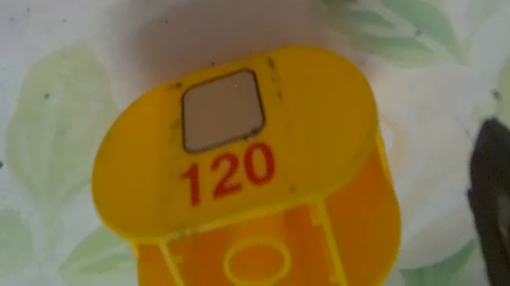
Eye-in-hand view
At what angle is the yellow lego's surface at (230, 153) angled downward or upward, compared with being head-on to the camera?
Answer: Up by 38 deg.
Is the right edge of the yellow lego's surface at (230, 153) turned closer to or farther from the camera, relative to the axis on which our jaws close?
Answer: Closer.
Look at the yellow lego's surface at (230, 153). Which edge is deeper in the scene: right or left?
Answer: Left.
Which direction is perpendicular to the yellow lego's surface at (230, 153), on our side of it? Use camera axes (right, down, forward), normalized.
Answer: [-0.25, -0.60, -0.76]
